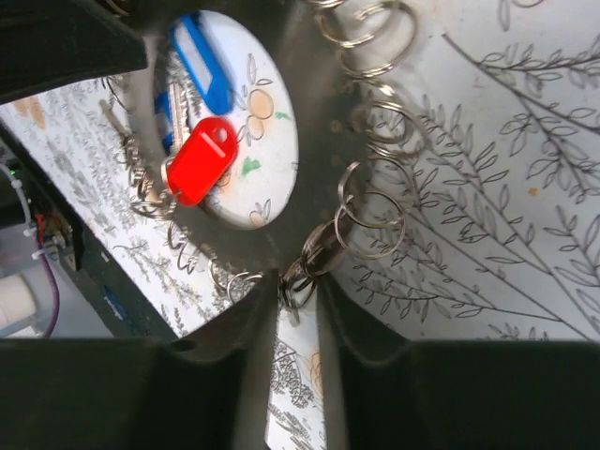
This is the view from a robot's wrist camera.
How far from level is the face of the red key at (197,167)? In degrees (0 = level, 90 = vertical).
10 degrees.
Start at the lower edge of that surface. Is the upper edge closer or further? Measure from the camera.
Closer.
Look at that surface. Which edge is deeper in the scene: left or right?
Left.
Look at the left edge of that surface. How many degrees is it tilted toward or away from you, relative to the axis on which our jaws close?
Away by 29 degrees.
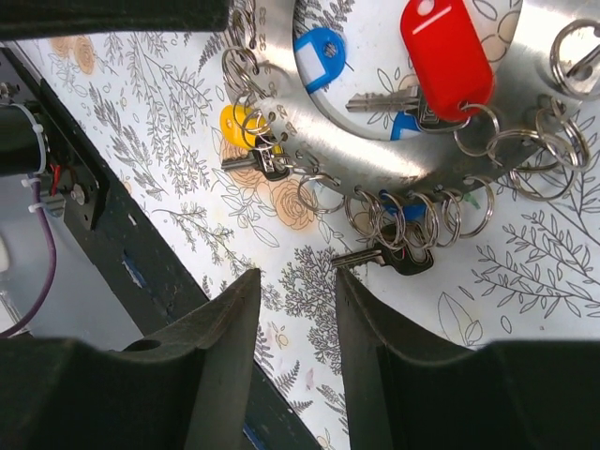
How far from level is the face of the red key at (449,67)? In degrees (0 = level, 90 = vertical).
10 degrees.
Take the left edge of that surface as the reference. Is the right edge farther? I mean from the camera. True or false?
False.
